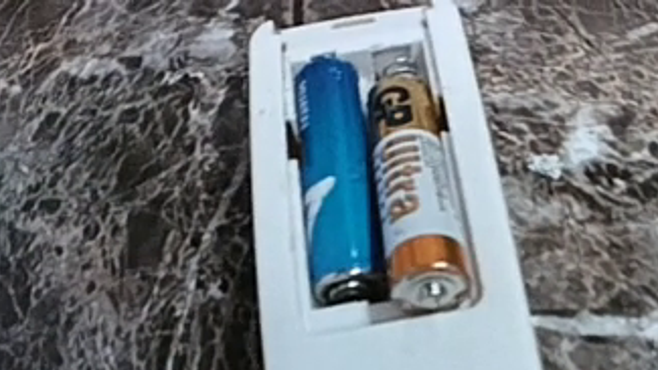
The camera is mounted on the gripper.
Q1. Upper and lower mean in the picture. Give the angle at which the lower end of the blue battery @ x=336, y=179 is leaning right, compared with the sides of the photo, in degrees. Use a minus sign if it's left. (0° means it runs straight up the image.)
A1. 6

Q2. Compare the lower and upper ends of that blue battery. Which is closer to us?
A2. the lower end

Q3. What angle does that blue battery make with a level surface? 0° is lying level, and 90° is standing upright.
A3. 2 deg

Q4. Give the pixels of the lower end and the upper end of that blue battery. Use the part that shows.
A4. x=351, y=302 and x=324, y=56

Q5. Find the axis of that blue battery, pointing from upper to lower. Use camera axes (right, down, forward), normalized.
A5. [0.10, 0.79, -0.60]

